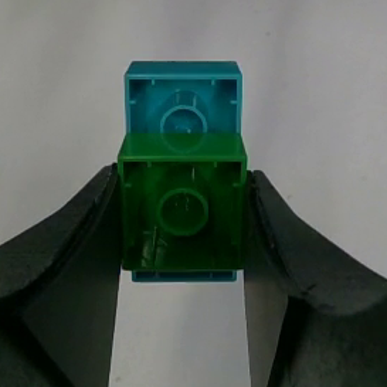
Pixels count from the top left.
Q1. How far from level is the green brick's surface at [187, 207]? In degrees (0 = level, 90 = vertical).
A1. 43 deg

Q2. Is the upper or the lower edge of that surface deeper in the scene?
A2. lower

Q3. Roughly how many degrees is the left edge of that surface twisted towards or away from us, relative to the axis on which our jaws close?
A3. 3 deg towards

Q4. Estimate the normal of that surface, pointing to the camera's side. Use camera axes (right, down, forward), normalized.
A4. x=0.01, y=0.36, z=-0.93

